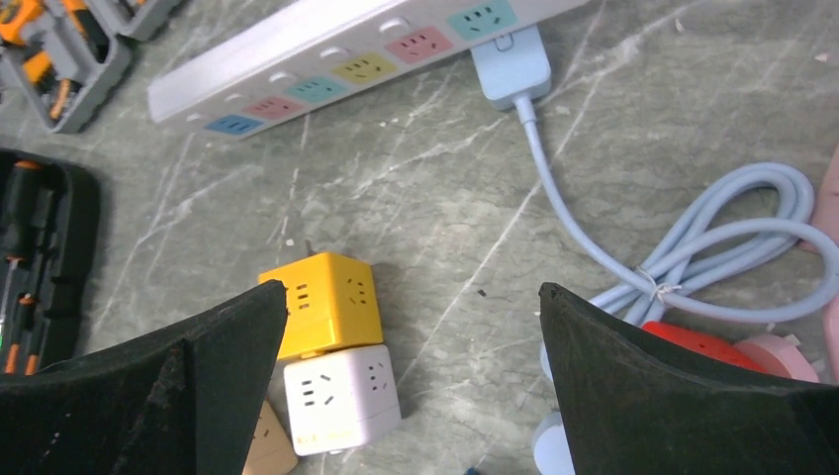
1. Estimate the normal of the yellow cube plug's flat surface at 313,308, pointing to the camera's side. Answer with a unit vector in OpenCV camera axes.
[-0.38, -0.20, -0.90]
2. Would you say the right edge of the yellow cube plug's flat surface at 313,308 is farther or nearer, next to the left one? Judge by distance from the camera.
nearer
